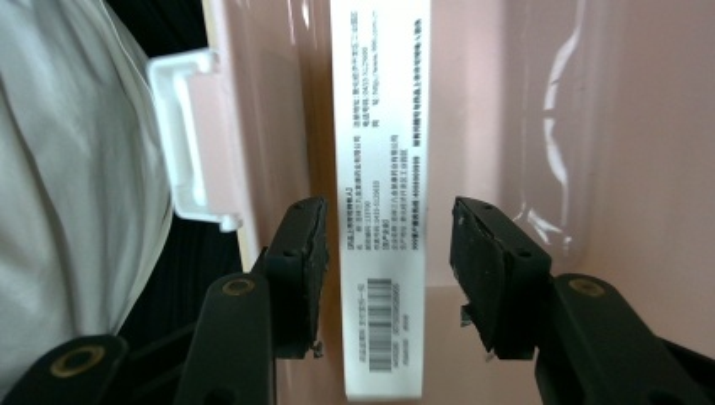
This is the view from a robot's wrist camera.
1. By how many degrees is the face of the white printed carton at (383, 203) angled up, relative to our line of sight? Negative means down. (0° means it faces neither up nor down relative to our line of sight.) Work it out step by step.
Normal (right, down, forward): (-0.04, 0.24, -0.97)
Result: -14
